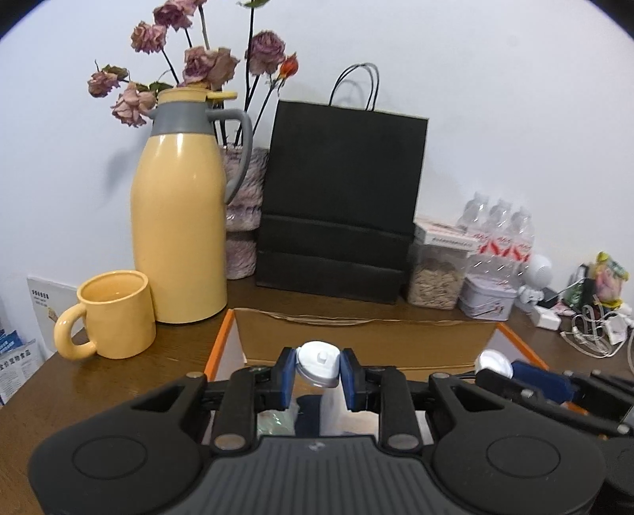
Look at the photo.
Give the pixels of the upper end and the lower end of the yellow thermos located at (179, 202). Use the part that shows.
(186, 82) and (188, 323)
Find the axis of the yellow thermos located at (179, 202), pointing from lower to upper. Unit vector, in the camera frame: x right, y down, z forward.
[0.02, -0.98, -0.18]
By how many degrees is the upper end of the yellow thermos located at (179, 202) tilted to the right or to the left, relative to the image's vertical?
to the left by 1°
